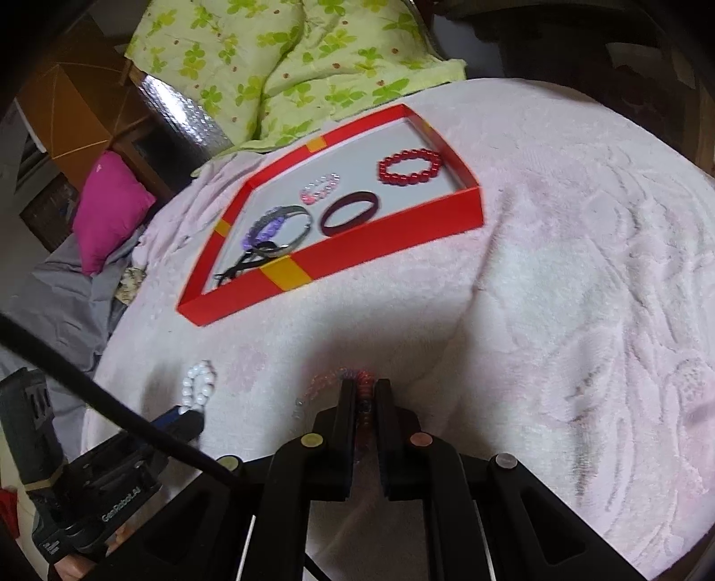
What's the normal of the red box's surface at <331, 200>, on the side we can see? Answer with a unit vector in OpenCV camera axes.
(-0.41, -0.60, -0.69)
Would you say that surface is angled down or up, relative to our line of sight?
up
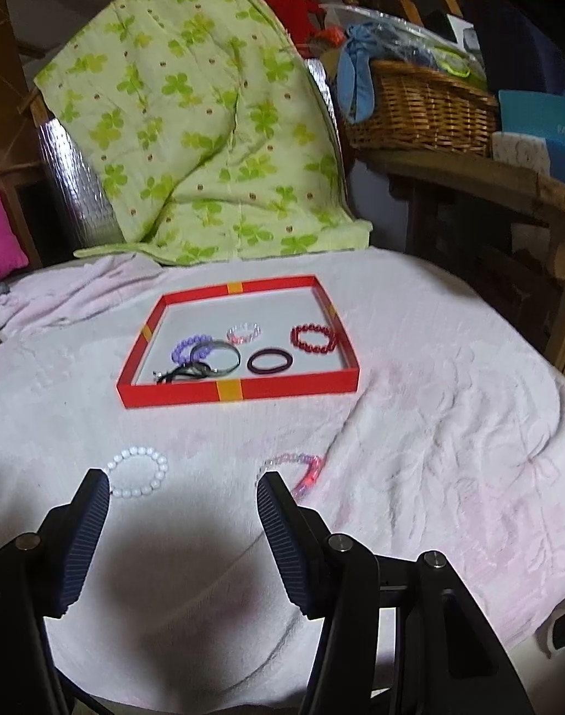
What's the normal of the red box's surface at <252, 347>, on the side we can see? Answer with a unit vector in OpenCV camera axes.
(-0.04, -0.82, -0.57)
